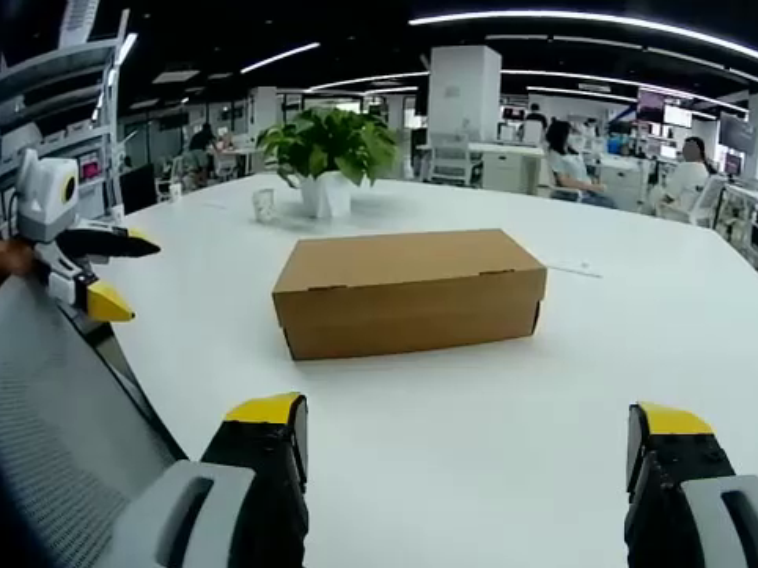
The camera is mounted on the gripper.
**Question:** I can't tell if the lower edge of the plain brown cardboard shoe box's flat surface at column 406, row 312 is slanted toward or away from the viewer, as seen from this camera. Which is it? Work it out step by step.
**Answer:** Normal (right, down, forward): x=0.04, y=0.47, z=-0.88
Result: away

